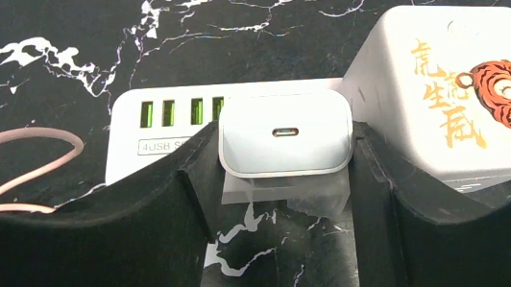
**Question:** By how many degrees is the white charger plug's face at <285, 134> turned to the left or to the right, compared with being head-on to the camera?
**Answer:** 0 deg.

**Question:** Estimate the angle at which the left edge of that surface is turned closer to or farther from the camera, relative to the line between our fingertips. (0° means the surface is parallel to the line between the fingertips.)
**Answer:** 2 deg closer to the camera.

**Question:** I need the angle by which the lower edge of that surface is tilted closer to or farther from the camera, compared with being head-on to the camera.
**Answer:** 13 deg closer to the camera.

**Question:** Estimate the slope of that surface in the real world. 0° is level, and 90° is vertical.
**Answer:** 3 deg.

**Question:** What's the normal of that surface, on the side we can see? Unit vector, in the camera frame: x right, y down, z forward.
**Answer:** x=-0.08, y=-0.21, z=-0.97

